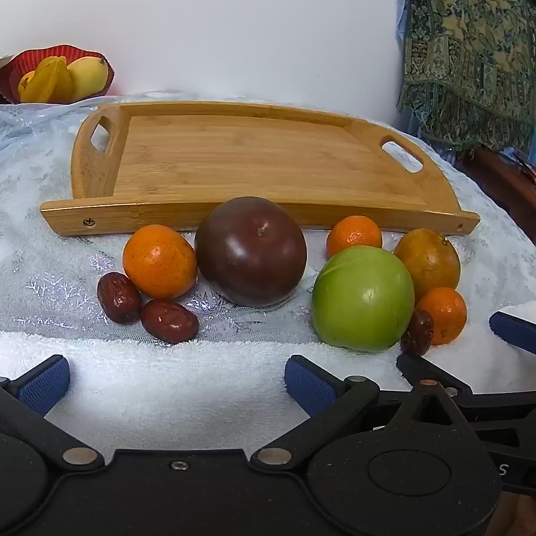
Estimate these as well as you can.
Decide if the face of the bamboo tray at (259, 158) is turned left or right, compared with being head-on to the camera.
right

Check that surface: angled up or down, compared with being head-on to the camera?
up

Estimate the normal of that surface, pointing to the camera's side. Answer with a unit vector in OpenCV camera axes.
[0.19, -0.73, -0.66]

